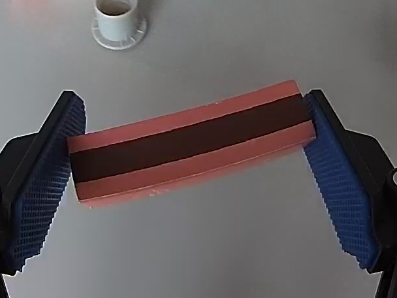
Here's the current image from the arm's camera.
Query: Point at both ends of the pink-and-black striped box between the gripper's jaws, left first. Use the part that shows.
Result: [70, 175] and [308, 109]
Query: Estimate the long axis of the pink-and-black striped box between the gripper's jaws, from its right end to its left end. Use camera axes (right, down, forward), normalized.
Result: (-0.96, 0.28, -0.07)
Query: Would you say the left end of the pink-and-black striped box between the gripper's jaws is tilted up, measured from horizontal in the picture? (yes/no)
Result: no
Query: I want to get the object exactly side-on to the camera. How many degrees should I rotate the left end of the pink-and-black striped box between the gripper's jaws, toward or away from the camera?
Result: turn it away from the camera by 4°
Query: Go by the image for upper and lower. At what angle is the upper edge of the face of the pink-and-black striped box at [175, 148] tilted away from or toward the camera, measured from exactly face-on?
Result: away by 9°
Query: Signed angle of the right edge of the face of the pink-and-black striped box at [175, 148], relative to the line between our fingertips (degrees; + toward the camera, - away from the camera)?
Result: 0
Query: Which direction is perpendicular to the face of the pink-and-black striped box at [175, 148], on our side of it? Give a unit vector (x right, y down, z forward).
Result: (0.03, -0.16, -0.99)
